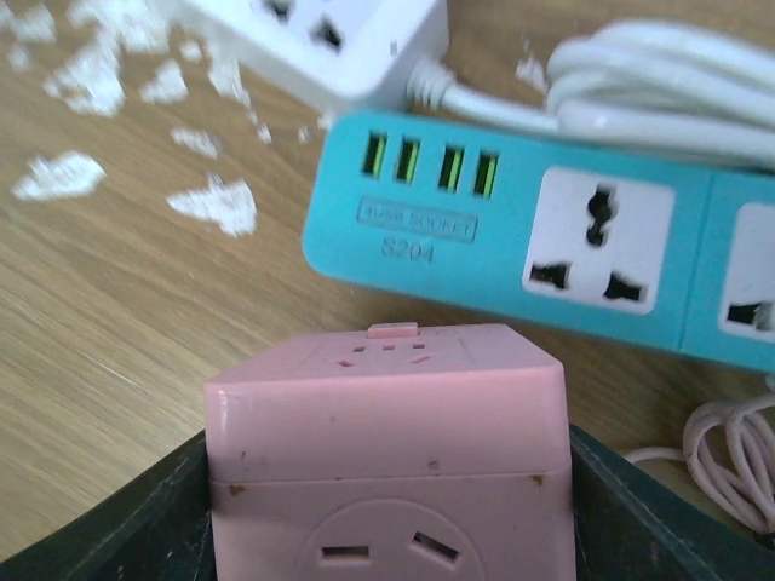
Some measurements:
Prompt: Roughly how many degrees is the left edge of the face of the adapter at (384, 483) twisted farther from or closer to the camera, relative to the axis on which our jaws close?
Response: 3° farther from the camera

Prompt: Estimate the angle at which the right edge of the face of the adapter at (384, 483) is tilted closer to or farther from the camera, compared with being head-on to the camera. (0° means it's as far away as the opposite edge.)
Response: 4° closer to the camera

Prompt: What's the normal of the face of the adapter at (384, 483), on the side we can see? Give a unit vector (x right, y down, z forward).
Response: [-0.06, 0.02, -1.00]

